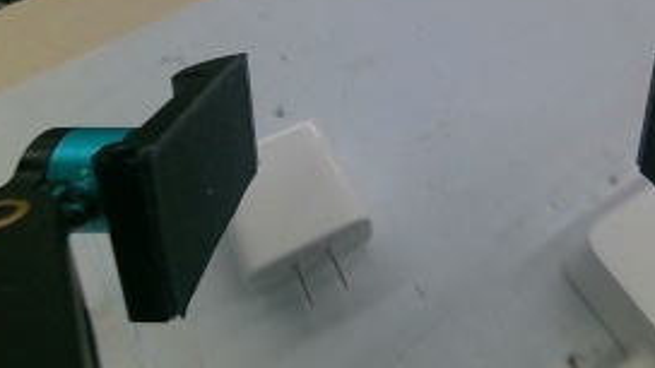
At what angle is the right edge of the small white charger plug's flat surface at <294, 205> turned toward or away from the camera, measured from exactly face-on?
7° toward.

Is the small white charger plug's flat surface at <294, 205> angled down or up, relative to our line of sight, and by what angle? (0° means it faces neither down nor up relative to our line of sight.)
26° up.

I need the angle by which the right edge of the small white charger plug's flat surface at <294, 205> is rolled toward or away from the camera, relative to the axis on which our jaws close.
3° away.

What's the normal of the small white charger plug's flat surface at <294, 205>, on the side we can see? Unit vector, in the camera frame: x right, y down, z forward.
(-0.06, -0.47, -0.88)

